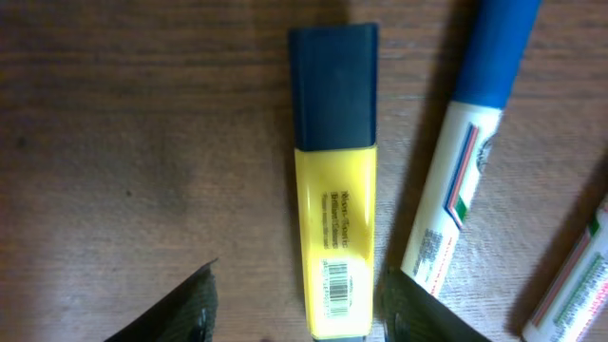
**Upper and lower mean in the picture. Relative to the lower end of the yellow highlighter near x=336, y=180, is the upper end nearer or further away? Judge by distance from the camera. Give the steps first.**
Ends: upper x=334, y=26; lower x=338, y=340
Axis, lower to upper (right, down, forward): (-0.05, -0.93, -0.36)
Result: Nearer

